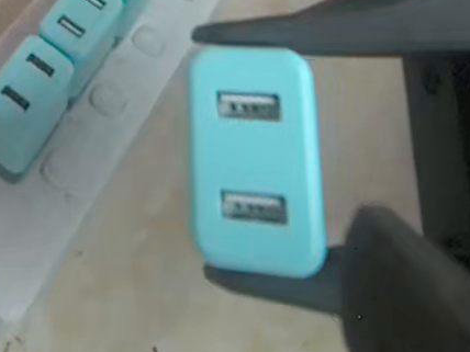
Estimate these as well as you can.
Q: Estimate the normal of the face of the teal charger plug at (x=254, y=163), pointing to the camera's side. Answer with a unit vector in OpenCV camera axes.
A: (-0.08, 0.05, -1.00)
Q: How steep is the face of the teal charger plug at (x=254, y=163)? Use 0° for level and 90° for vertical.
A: 39 degrees
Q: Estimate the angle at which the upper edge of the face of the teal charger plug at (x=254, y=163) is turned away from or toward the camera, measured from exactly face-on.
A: Toward the camera by 2 degrees
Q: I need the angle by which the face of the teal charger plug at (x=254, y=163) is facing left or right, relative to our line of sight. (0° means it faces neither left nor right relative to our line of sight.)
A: Left by 3 degrees
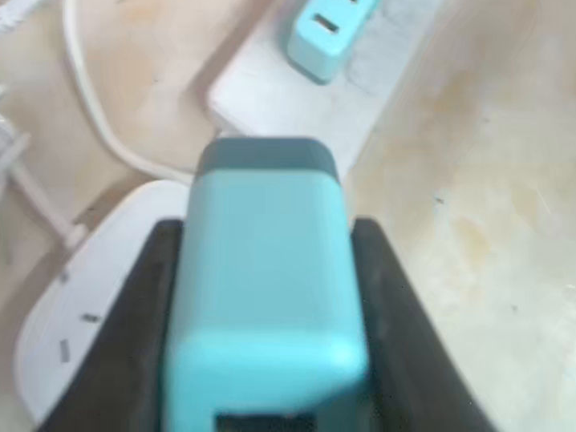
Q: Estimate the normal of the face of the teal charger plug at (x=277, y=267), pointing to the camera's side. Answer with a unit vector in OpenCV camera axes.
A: (0.04, -0.73, -0.68)
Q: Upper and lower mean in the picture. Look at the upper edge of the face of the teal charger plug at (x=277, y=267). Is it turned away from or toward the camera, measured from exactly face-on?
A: Away from the camera
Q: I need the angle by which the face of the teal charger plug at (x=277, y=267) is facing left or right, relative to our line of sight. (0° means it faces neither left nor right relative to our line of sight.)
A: Right by 2 degrees
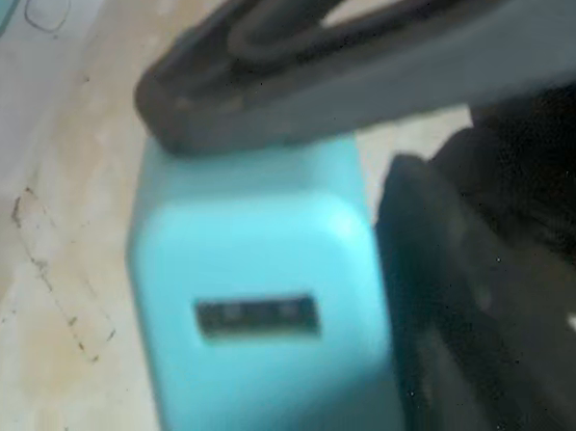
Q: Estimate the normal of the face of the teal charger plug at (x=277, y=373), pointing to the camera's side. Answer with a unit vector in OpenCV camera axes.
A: (0.04, 0.60, -0.80)
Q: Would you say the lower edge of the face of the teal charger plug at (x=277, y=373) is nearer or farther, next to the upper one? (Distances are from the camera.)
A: Farther
